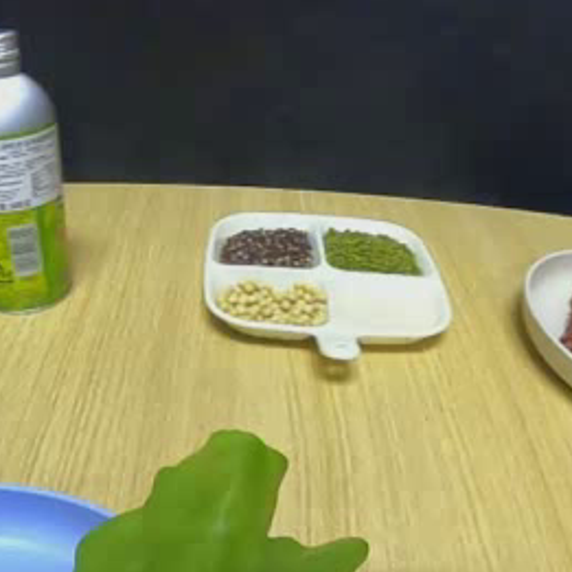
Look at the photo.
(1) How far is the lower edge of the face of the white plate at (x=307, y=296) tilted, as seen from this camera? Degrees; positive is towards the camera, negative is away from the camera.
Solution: 58
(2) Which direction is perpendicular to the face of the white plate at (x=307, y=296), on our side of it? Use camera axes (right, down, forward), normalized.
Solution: [0.07, -0.85, -0.52]
